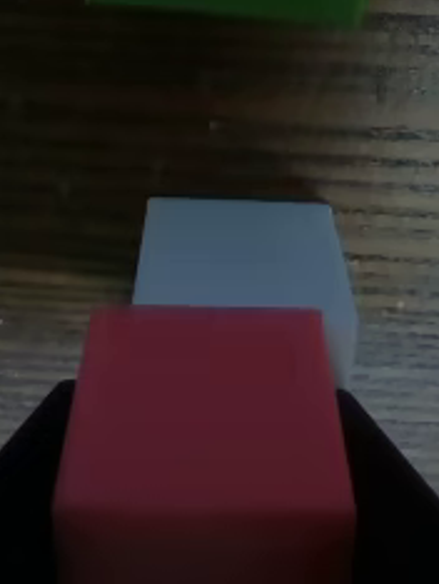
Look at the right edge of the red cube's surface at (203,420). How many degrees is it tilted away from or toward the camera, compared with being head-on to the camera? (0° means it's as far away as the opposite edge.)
2 deg away
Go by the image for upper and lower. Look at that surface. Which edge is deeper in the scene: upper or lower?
upper
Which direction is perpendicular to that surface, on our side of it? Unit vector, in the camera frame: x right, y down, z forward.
(0.04, -0.75, -0.66)
